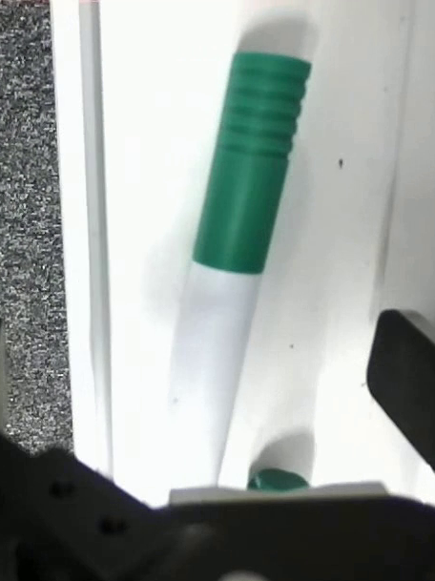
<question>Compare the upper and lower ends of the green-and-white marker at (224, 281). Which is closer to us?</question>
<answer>Upper</answer>
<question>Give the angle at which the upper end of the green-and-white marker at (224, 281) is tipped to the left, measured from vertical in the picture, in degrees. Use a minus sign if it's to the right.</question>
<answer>-11</answer>
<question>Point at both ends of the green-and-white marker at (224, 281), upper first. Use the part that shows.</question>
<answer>(270, 54) and (182, 489)</answer>
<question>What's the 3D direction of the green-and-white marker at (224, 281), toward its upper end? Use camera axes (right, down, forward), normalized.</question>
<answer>x=0.18, y=-0.96, z=-0.22</answer>
